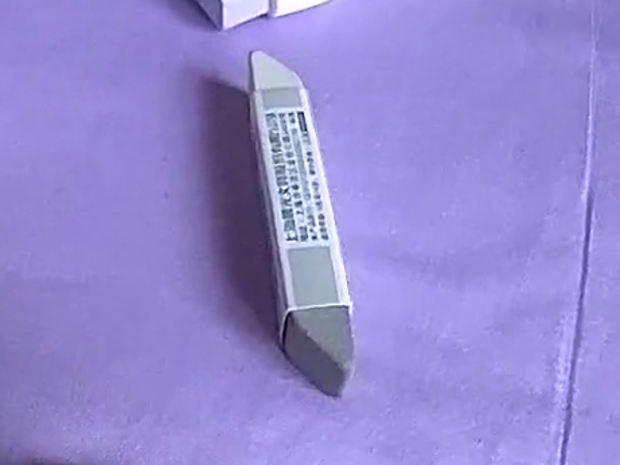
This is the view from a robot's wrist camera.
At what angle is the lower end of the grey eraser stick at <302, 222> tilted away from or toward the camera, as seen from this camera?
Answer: Toward the camera by 30°
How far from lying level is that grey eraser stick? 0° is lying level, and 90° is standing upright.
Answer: 1°
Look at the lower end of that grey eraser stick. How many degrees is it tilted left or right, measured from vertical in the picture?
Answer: Right by 9°
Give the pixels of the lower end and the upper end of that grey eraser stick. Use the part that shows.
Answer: <325, 397> and <271, 49>
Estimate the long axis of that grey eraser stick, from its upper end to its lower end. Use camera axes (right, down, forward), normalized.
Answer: x=0.13, y=0.88, z=-0.46
